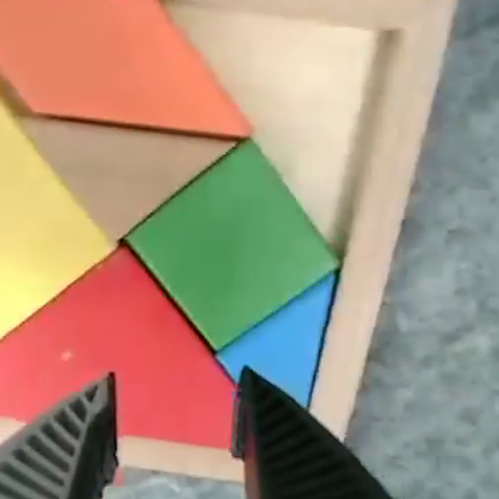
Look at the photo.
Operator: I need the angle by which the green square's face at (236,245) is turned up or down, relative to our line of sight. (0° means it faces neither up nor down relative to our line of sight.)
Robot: 14° down.
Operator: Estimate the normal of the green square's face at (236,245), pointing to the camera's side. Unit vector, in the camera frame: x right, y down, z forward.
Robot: (0.04, 0.25, -0.97)
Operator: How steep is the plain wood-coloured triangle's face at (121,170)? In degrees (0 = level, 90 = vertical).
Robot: 3°.
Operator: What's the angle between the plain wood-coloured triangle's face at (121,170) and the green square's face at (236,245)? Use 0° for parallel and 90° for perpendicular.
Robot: 3°.
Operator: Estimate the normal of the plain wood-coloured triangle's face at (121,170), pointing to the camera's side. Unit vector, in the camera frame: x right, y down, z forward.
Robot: (0.08, 0.21, -0.97)
